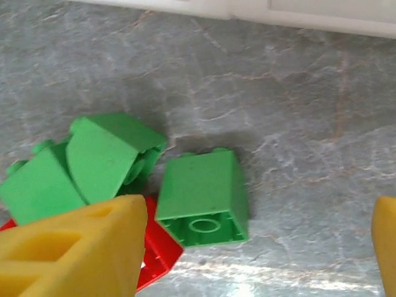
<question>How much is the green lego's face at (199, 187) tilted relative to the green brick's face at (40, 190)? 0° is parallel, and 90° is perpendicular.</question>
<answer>44°</answer>
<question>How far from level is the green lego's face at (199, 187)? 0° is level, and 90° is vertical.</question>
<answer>45°</answer>
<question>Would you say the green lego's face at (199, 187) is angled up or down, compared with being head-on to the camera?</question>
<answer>Up</answer>
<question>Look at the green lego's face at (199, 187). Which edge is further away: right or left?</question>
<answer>Left</answer>
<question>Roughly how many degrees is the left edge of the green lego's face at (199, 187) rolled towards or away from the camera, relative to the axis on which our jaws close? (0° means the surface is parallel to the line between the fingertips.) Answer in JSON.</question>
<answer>{"direction": "away", "degrees": 9}</answer>
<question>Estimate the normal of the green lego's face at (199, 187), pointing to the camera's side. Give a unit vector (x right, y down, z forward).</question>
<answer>x=-0.29, y=-0.56, z=-0.78</answer>
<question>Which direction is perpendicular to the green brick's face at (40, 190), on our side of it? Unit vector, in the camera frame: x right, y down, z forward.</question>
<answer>x=-0.31, y=0.17, z=-0.94</answer>
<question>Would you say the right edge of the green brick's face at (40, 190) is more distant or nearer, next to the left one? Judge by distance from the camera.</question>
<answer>Nearer</answer>
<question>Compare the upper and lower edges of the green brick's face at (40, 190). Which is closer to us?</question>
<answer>Upper</answer>
